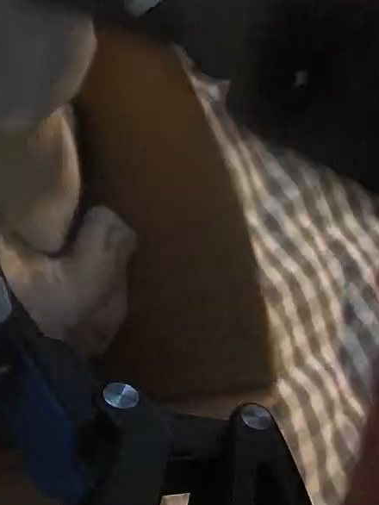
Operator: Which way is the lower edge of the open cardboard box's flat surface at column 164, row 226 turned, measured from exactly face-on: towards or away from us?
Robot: Away
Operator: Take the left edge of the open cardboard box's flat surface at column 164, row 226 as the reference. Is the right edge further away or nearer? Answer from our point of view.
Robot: Nearer
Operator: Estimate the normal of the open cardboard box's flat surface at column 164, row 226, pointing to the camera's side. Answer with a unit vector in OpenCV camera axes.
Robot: [-0.58, 0.17, -0.79]
